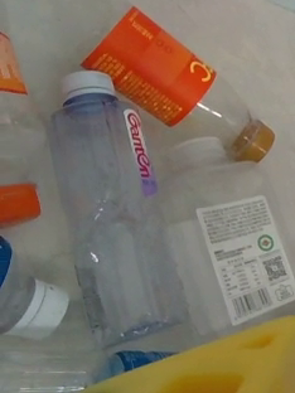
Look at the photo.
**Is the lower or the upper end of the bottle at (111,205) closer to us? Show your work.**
Ends: upper (84,71); lower (138,337)
Axis, lower to upper (right, down, forward): x=-0.20, y=-0.96, z=0.18
Result: the lower end

